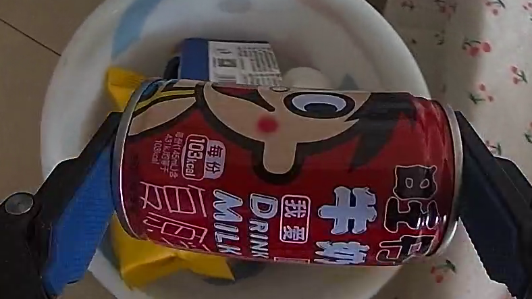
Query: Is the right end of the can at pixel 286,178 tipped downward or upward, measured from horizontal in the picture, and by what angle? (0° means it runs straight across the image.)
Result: 5 degrees down.
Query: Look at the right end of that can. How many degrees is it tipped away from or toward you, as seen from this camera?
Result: 1 degree toward.
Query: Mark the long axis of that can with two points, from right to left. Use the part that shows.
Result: 461,182 and 112,153
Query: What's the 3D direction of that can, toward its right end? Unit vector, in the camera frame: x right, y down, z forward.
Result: x=0.99, y=0.09, z=-0.07
